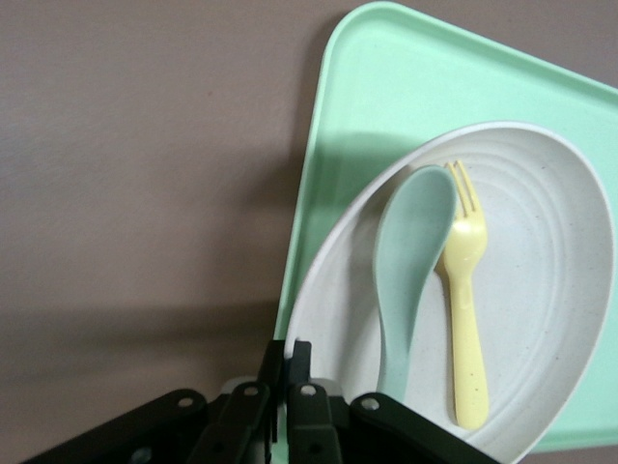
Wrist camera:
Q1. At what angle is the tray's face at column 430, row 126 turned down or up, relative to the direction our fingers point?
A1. 7 deg down

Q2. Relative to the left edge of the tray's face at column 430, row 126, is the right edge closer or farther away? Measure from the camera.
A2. farther away

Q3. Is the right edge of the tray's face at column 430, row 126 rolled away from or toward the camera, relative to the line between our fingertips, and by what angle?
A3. 19 deg away

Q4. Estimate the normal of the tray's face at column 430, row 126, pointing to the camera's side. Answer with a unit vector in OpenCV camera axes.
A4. x=0.31, y=0.18, z=-0.93

